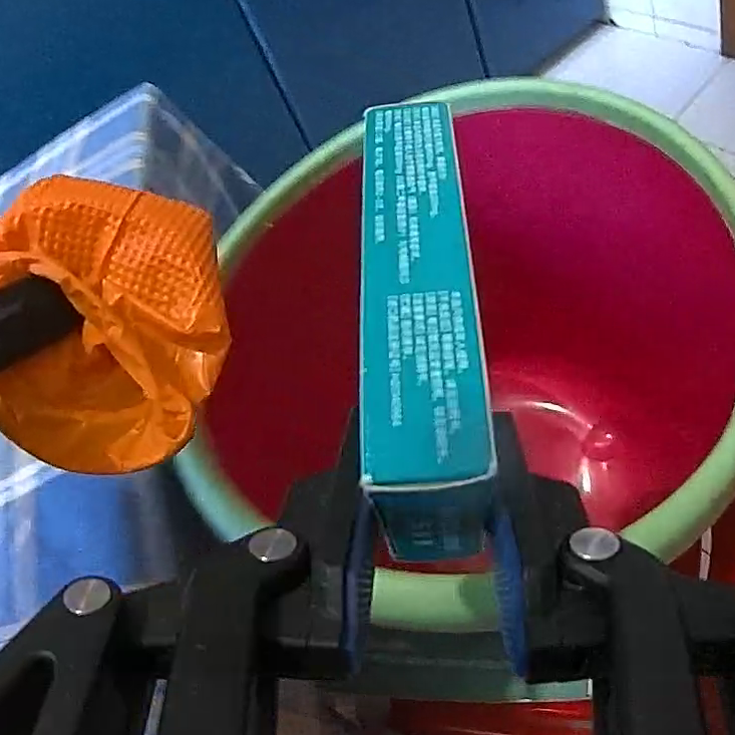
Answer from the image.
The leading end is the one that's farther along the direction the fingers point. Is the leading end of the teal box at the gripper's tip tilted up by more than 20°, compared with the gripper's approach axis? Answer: Yep
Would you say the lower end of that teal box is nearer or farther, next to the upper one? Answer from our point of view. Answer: Nearer
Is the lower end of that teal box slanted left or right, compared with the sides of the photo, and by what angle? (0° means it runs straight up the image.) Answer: Right by 3°
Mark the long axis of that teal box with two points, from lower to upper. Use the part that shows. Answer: <432, 560> and <409, 103>
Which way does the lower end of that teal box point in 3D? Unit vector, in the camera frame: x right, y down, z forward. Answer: [0.00, 0.88, -0.47]
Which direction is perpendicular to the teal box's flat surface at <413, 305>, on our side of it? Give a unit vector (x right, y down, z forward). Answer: [-0.13, -0.49, -0.86]
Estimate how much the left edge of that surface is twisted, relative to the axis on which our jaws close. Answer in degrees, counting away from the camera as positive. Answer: 3
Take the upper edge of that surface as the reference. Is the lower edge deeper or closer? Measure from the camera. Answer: Closer
